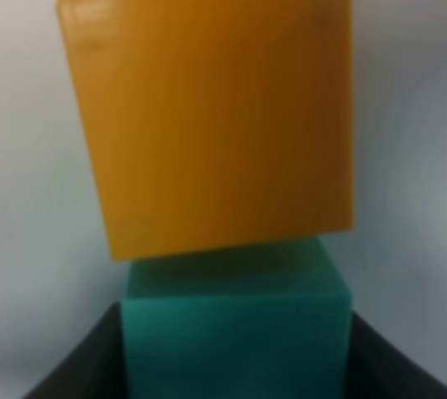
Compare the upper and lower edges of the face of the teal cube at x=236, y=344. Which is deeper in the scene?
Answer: the lower edge
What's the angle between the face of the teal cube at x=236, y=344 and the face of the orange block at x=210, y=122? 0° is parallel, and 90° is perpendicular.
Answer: 5°
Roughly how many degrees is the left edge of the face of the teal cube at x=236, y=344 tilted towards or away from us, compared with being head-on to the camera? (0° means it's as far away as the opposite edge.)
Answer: 4° towards us
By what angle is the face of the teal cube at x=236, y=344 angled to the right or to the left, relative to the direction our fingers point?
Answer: 0°
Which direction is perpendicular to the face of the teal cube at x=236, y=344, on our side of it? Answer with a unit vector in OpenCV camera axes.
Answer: [0.04, 0.30, -0.95]
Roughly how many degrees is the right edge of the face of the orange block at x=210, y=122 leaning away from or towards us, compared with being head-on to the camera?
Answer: 5° away from us
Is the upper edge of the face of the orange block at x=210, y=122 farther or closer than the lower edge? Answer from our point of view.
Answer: closer
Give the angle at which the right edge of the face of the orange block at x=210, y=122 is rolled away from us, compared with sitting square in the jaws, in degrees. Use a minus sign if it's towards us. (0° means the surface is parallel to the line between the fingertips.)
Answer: 4
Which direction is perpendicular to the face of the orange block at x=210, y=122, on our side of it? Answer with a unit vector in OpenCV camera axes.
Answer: [0.11, 0.34, -0.93]
